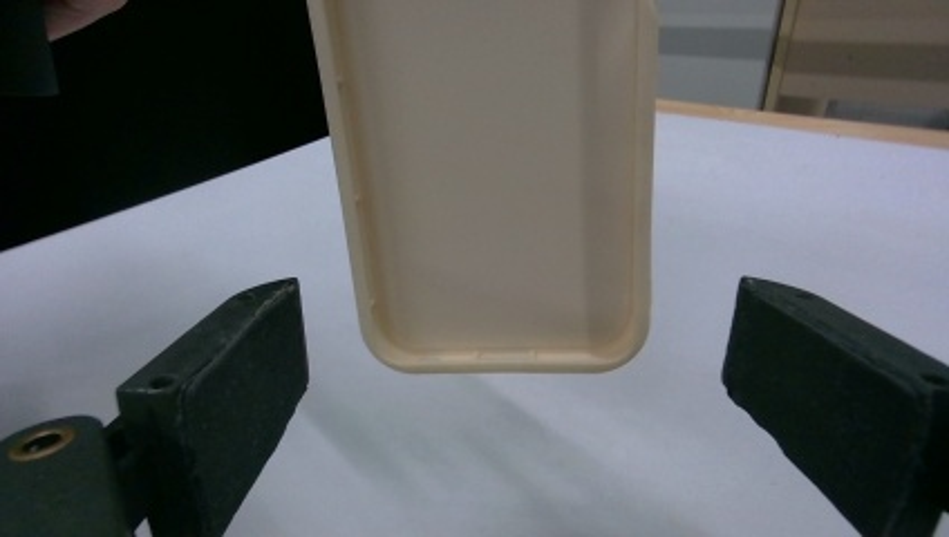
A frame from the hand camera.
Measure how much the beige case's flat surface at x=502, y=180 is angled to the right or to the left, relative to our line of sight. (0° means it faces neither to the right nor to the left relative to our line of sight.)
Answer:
5 degrees to the left
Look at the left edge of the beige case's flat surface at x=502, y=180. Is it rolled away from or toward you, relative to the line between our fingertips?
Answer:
away from me
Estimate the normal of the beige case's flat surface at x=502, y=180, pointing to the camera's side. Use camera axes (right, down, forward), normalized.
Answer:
x=-0.15, y=0.28, z=-0.95
